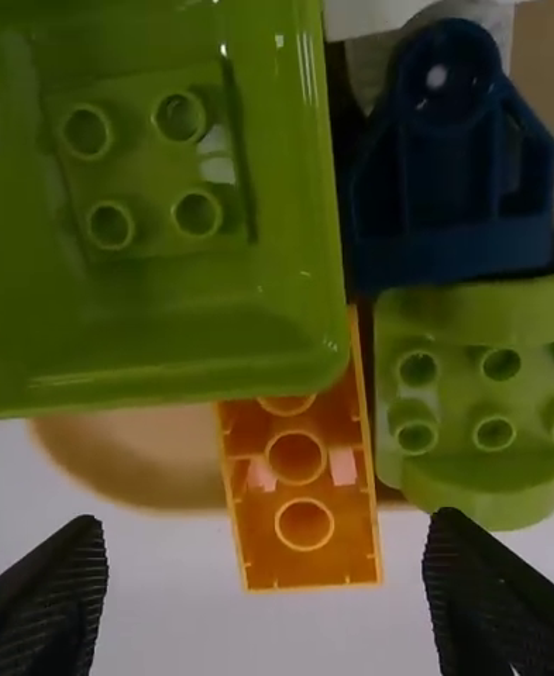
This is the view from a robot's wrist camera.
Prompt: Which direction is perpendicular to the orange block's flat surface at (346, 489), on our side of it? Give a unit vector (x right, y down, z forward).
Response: [-0.07, 0.20, -0.98]

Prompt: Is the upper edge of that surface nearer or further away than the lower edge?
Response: Nearer

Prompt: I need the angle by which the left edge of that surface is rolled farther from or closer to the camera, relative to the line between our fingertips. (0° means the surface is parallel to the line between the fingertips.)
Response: Farther by 5 deg

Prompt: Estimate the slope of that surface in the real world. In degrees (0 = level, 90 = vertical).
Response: 13 deg

